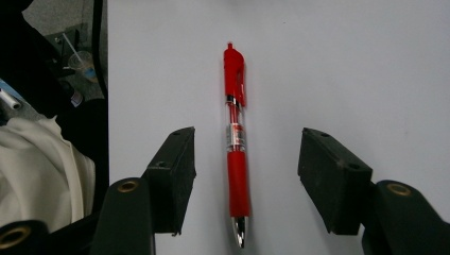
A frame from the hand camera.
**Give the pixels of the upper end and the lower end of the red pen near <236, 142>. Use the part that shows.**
<233, 42> and <240, 248>

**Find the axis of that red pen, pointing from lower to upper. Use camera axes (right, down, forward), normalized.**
x=-0.01, y=-0.90, z=0.43

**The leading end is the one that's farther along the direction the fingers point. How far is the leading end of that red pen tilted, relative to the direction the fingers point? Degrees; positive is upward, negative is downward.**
47

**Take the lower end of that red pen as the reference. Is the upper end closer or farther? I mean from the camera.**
Farther.

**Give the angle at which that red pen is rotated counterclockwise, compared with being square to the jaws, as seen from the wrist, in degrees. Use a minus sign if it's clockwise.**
1

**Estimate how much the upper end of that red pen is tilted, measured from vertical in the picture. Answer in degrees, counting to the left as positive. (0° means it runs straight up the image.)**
2

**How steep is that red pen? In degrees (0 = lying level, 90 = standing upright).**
0 degrees.

